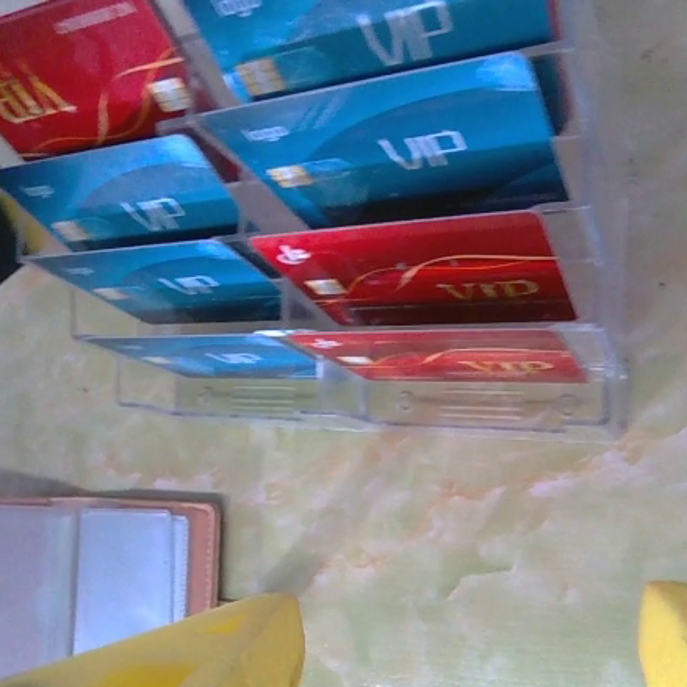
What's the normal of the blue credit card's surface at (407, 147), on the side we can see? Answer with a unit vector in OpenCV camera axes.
x=-0.20, y=0.90, z=-0.39
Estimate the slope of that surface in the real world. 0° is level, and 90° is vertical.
72°
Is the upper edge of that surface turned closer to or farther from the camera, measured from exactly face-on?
closer to the camera
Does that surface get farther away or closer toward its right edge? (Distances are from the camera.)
closer
